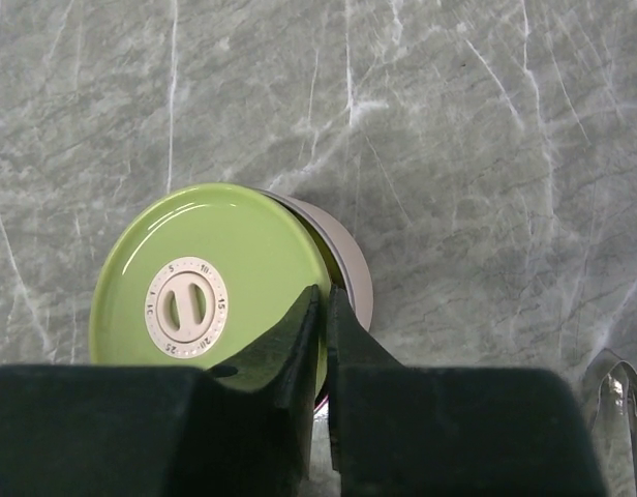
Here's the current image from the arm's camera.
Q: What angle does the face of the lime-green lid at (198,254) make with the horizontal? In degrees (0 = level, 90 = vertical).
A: 8°
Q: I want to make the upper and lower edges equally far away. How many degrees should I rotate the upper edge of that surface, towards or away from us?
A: turn it towards us by 6°
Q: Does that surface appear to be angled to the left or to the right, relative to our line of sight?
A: left
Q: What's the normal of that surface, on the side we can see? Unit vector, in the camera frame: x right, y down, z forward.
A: [-0.35, -0.09, -0.93]
